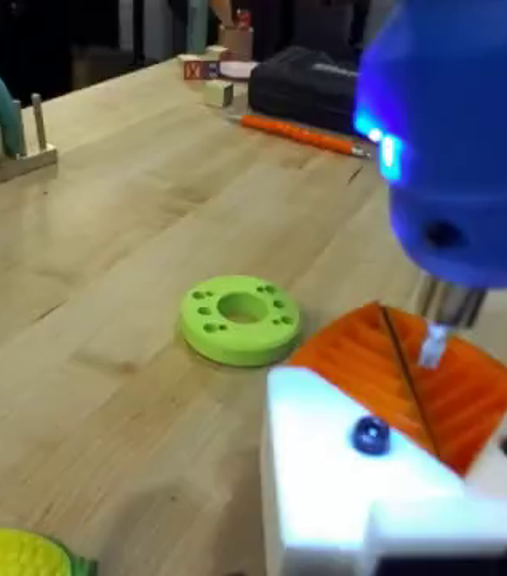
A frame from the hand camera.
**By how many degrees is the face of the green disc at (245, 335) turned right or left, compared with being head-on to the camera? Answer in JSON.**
{"direction": "right", "degrees": 9}

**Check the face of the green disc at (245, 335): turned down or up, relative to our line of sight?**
Up.

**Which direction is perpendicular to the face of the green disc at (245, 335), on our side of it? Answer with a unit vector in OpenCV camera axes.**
[0.11, -0.80, -0.59]

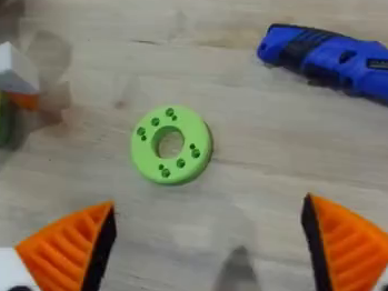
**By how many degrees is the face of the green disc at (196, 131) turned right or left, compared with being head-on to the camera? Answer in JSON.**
{"direction": "left", "degrees": 14}

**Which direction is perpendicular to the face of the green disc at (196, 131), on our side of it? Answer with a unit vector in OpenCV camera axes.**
[-0.23, -0.30, -0.92]

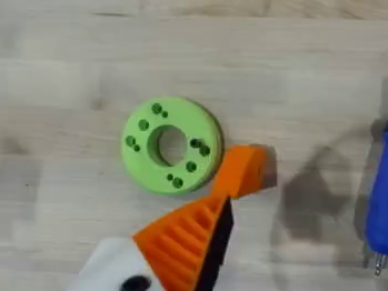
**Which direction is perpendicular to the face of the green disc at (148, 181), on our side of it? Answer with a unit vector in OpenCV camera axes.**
[-0.36, -0.03, -0.93]

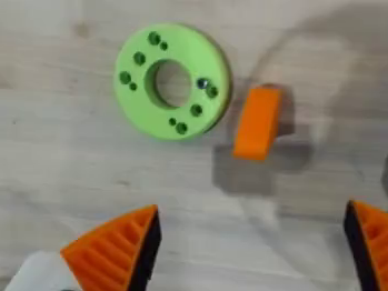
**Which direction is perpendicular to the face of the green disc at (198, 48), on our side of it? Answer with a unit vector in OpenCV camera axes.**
[-0.27, 0.18, -0.94]

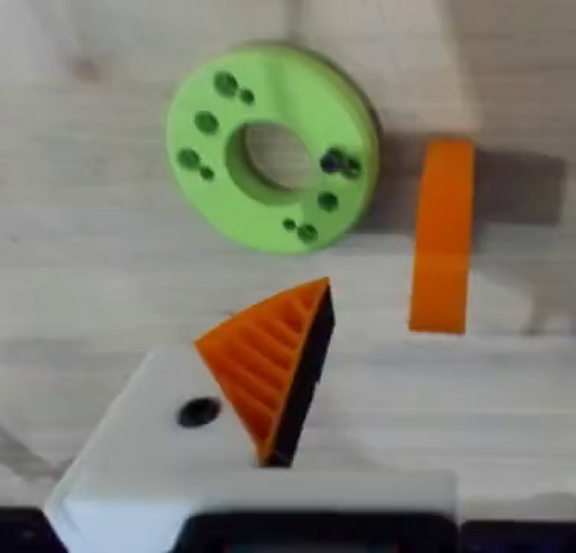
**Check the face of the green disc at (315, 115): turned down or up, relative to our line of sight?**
Down.

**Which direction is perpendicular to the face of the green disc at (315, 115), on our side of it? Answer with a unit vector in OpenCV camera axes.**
[-0.28, 0.53, -0.80]

